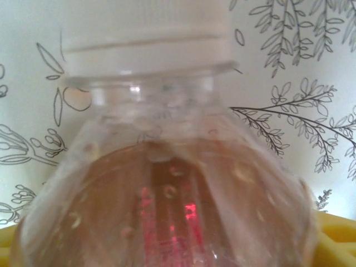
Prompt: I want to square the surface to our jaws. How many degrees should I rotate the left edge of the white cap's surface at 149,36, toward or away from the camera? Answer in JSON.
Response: {"turn": "away", "degrees": 7}

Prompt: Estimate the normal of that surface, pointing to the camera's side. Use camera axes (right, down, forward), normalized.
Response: x=0.10, y=0.35, z=-0.93

